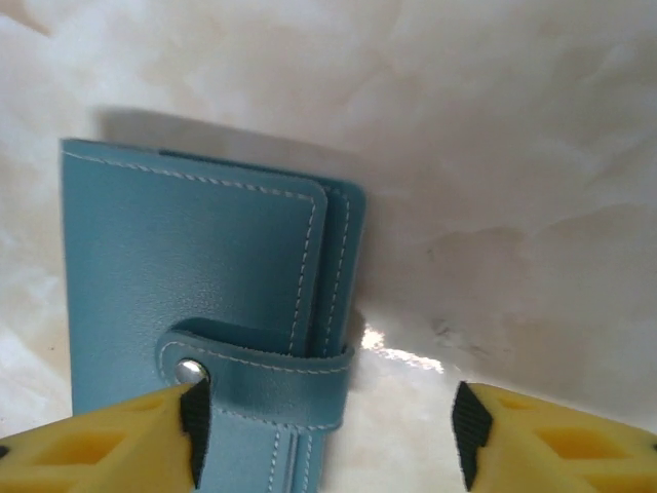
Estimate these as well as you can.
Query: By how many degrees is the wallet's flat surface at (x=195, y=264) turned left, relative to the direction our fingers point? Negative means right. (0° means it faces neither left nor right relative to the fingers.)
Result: 13
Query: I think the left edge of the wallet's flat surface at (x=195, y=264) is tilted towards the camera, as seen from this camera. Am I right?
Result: no
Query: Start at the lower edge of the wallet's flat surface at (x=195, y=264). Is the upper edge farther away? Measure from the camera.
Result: no
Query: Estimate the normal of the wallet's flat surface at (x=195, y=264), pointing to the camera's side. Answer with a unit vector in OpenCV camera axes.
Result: (-0.22, 0.23, -0.95)
